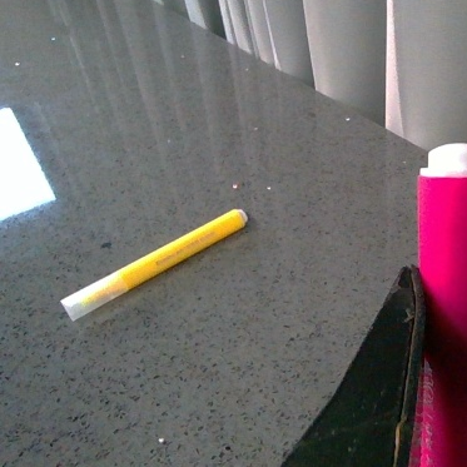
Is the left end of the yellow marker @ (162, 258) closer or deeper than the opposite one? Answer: closer
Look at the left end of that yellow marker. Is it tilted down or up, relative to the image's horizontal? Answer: down
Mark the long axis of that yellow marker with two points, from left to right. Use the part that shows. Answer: (65, 311) and (245, 214)
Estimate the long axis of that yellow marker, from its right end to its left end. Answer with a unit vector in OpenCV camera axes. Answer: [-0.84, 0.47, -0.26]
